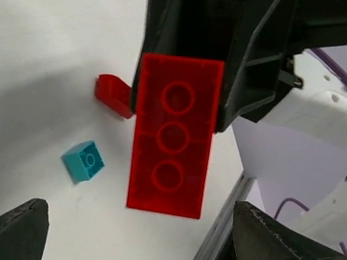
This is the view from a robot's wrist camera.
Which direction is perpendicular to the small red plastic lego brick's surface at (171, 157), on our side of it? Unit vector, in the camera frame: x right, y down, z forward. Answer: (-0.11, 0.06, -0.99)
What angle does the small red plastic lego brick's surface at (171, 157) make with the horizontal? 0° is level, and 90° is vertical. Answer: 70°
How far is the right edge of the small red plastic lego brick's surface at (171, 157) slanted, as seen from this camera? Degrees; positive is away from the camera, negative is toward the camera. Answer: -7
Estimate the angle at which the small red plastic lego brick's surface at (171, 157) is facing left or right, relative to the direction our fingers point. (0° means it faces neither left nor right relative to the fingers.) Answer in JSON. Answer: {"direction": "left", "degrees": 12}
